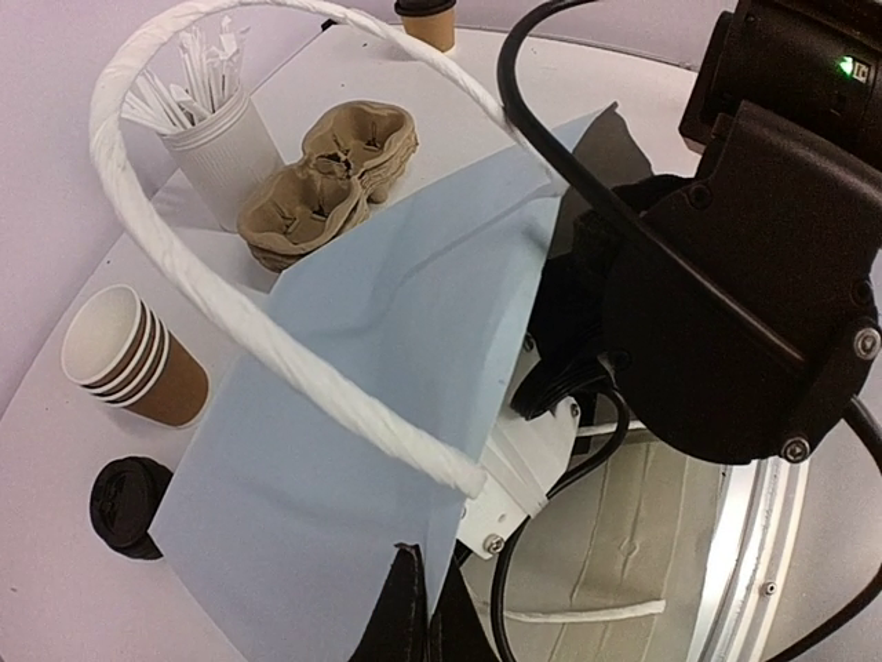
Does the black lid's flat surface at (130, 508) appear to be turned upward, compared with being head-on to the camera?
Yep.
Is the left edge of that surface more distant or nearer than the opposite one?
More distant.
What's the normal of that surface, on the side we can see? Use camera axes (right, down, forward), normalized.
(-0.15, -0.48, -0.86)
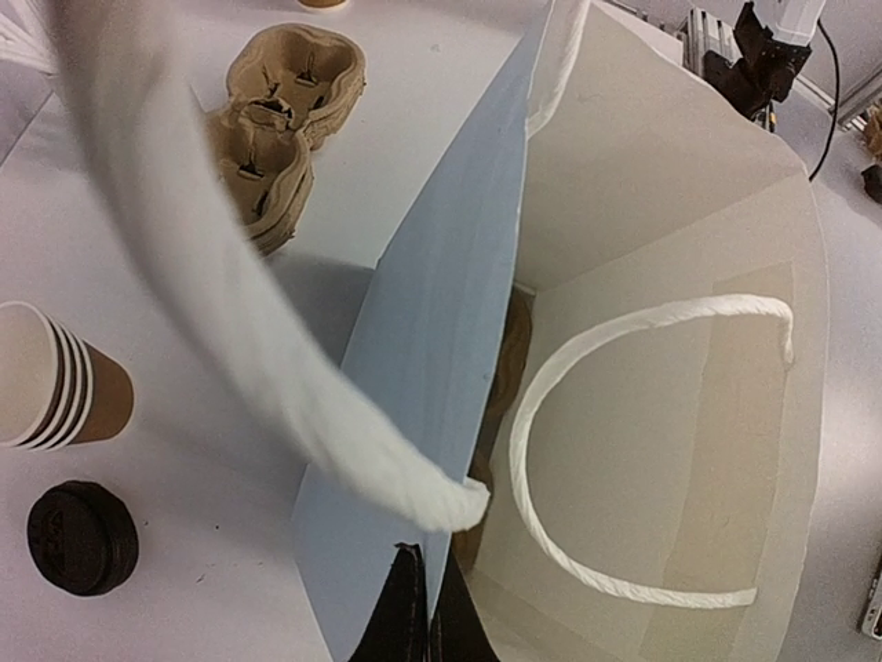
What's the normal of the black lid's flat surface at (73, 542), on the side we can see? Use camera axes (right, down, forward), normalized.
(0.14, -0.24, -0.96)
